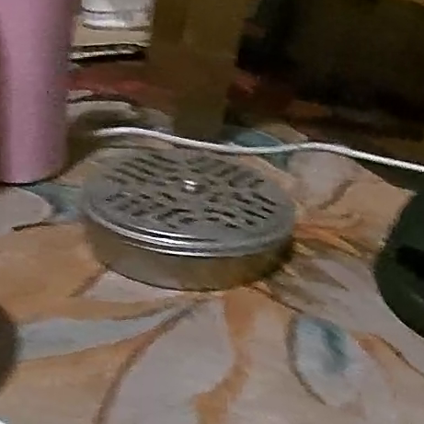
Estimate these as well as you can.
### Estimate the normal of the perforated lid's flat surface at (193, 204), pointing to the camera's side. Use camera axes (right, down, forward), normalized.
x=0.15, y=-0.86, z=-0.49

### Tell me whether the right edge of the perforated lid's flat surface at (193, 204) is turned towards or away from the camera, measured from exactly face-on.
away from the camera

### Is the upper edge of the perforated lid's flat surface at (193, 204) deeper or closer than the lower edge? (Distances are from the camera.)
deeper

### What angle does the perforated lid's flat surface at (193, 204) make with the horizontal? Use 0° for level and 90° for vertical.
2 degrees

